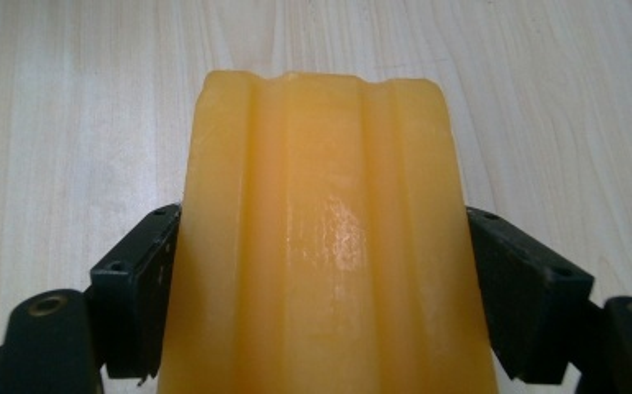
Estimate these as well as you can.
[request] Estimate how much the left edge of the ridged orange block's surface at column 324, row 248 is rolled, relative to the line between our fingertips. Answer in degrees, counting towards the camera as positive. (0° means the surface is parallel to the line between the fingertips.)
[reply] -1
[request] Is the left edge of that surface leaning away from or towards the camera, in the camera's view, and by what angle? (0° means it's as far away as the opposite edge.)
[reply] towards the camera by 6 degrees
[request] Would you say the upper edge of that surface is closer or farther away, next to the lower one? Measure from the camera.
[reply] farther away
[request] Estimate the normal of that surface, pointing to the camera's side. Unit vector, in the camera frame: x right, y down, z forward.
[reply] x=0.08, y=-0.28, z=-0.96
